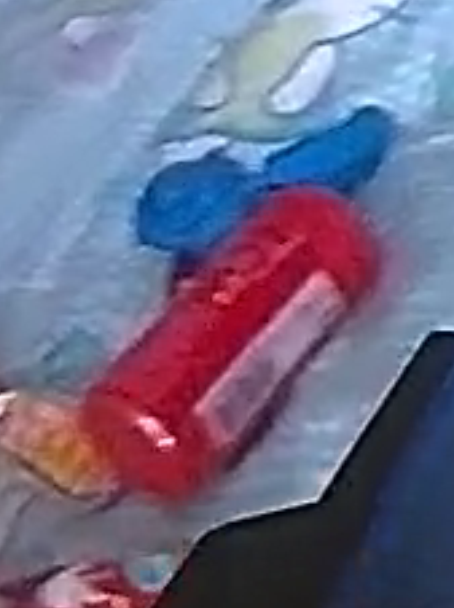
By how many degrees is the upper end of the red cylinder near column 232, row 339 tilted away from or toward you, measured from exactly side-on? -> 33 deg away from me
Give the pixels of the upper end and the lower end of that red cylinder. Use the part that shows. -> column 349, row 204 and column 117, row 475
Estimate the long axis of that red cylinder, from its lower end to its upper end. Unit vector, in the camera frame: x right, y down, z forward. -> [0.57, -0.61, 0.55]
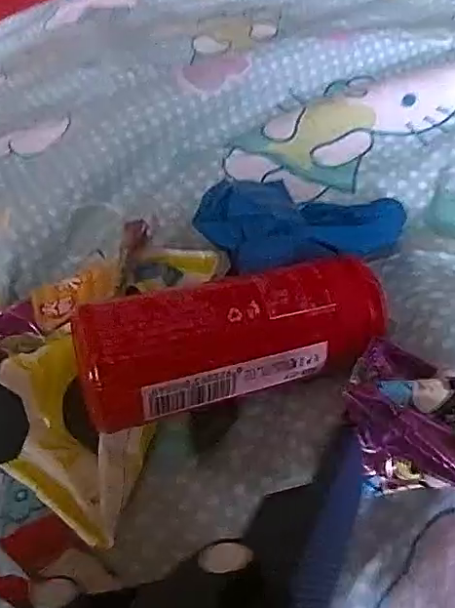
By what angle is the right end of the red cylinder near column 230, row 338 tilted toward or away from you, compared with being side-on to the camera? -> 20 deg away from me
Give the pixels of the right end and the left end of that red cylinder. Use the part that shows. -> column 384, row 300 and column 79, row 377
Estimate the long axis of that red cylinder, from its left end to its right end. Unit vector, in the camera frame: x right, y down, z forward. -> [0.93, -0.20, 0.32]
